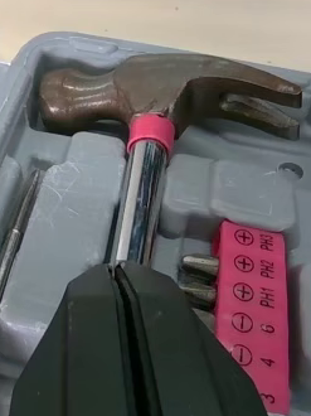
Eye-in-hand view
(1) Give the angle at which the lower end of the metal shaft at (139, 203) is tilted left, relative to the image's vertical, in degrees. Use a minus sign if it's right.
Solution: 10
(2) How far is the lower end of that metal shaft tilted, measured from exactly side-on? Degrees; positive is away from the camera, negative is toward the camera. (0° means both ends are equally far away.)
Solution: -36
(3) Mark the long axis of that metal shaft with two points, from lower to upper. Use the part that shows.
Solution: (128, 265) and (151, 140)
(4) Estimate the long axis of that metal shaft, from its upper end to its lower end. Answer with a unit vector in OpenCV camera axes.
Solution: [-0.12, 0.81, -0.57]
